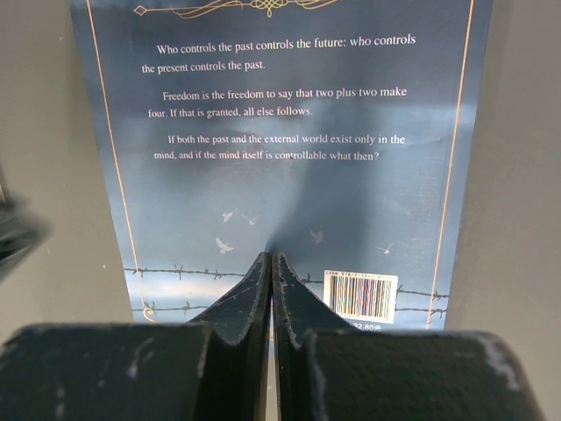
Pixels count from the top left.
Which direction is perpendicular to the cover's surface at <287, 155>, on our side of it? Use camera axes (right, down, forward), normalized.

[-0.14, 0.32, -0.94]

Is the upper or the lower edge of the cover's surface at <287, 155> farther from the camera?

the lower edge

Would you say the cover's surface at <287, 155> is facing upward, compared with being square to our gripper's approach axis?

yes

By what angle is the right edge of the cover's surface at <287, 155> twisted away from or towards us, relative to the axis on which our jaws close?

9° towards us

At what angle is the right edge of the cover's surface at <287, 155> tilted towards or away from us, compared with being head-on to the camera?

7° towards us

